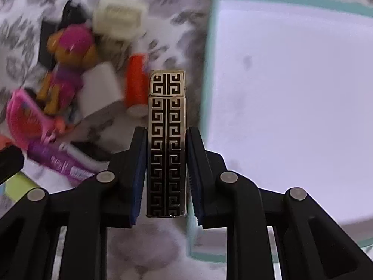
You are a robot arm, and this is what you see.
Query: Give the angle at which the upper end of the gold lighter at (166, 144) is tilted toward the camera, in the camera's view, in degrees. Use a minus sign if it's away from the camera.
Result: -4
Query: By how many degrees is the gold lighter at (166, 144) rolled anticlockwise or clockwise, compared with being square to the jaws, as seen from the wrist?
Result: clockwise by 1 deg
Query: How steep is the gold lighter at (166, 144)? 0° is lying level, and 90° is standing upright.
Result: 4 deg
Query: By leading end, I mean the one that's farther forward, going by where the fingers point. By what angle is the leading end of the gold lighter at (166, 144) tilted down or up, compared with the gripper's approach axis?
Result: up by 54 deg
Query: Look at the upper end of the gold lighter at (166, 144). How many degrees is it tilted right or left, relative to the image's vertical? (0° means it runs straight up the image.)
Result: right by 1 deg
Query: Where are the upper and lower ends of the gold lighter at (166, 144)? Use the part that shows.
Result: (167, 69) and (165, 217)
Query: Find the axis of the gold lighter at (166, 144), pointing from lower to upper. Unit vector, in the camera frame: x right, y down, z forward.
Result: [-0.01, -1.00, 0.07]
